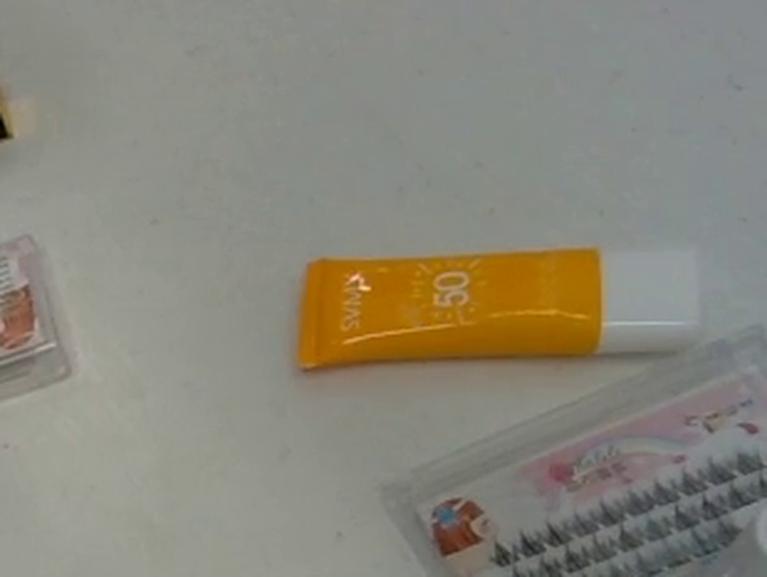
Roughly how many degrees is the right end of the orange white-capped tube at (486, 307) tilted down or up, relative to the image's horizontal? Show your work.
Ends: right (705, 299); left (300, 314)
Result: Up by 2 degrees.

